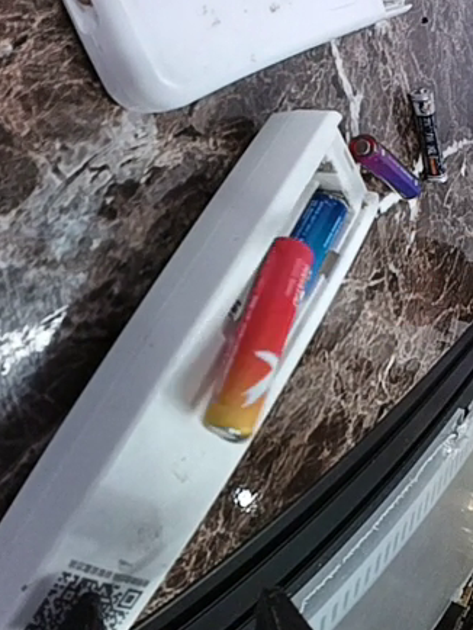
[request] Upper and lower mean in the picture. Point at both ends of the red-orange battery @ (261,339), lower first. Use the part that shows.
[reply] (226,439) and (293,238)
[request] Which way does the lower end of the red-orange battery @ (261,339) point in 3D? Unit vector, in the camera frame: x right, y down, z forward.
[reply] x=-0.31, y=0.91, z=-0.28
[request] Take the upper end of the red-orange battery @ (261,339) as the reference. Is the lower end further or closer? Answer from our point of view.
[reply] closer
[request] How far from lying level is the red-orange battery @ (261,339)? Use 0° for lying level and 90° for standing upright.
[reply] 7°
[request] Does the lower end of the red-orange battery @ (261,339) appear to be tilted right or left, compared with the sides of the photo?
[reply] left
